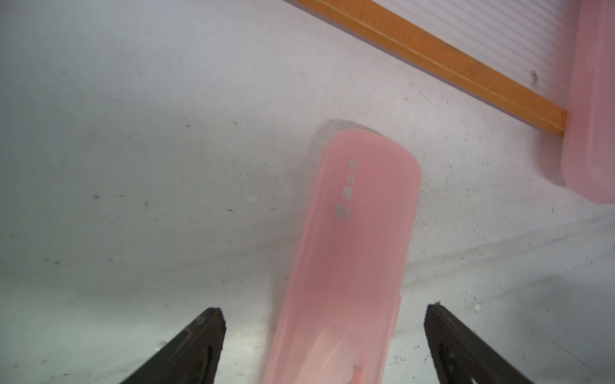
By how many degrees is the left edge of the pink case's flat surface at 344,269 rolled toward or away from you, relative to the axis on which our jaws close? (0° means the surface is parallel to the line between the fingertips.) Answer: toward me by 15 degrees
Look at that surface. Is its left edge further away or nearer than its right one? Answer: nearer
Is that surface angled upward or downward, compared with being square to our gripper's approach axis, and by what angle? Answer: upward by 29 degrees
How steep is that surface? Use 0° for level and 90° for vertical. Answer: 1 degree
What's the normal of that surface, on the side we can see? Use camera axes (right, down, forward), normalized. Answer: [0.22, -0.05, -0.97]
